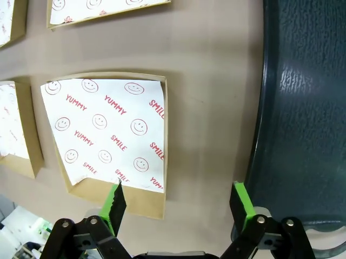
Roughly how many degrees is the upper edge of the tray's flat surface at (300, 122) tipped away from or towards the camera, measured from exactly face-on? 18 degrees towards
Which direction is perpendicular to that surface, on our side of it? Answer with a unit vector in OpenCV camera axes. x=-0.24, y=0.33, z=-0.92
